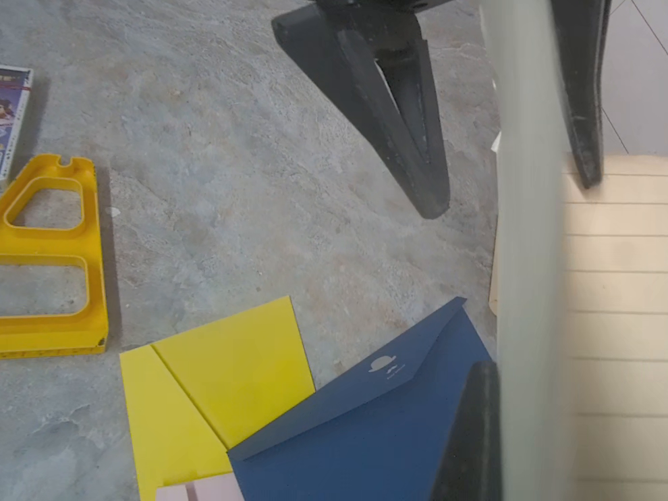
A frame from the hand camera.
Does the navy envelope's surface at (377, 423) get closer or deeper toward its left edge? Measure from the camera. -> closer
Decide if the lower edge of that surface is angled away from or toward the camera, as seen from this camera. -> toward
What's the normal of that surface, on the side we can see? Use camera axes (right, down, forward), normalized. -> (0.30, -0.38, -0.87)
